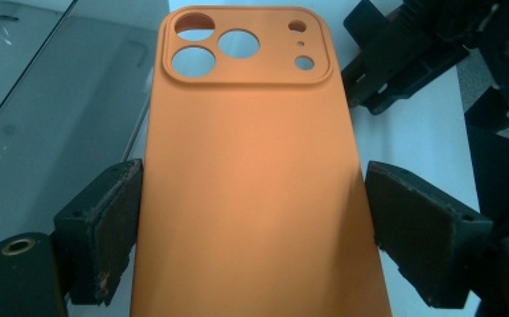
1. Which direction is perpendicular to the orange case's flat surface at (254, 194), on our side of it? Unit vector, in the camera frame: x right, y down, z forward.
x=0.11, y=-0.36, z=-0.93
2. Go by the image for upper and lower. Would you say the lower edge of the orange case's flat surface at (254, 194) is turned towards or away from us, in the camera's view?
Towards us.
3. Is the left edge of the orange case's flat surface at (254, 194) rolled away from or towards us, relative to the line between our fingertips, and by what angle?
Towards us by 2°.
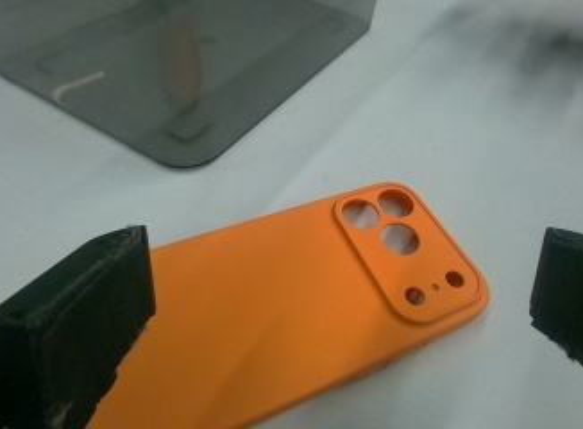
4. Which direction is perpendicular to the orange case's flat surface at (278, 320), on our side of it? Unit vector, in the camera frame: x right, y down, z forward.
x=0.04, y=-0.60, z=-0.80
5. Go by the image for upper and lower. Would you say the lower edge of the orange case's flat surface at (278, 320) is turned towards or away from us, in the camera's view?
Towards us.
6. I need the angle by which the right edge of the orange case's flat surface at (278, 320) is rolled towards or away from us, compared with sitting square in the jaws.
Away from us by 4°.
